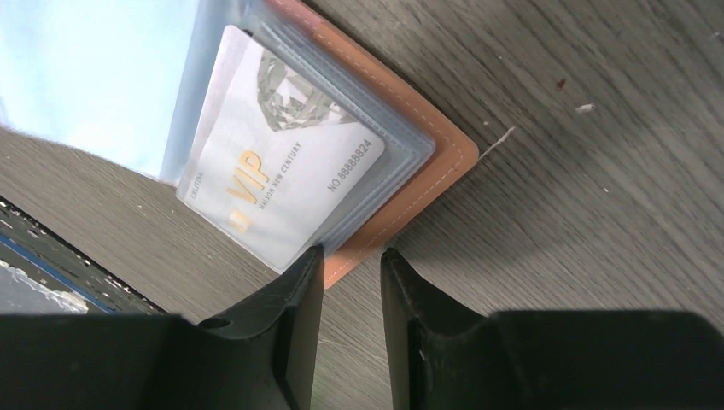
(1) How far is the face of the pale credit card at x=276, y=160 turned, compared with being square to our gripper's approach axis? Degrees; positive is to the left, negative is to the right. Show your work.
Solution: Normal (right, down, forward): [-0.34, 0.54, -0.77]
Fingers: [-0.01, -0.76, 0.65]
Result: 21
